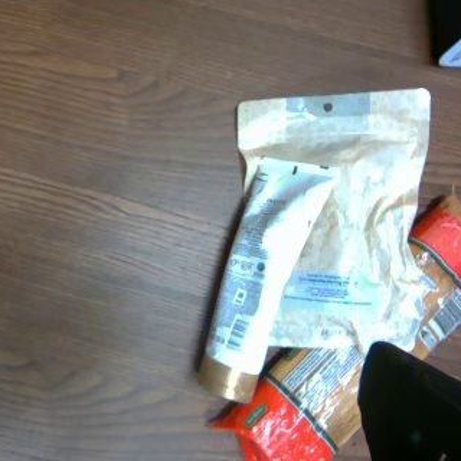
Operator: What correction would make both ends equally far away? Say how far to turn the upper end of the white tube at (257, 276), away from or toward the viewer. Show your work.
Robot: Ends: upper (292, 158); lower (221, 396)
Axis, lower to upper (right, down, forward): [0.29, -0.94, 0.19]
Result: Turn it 7 degrees toward the viewer
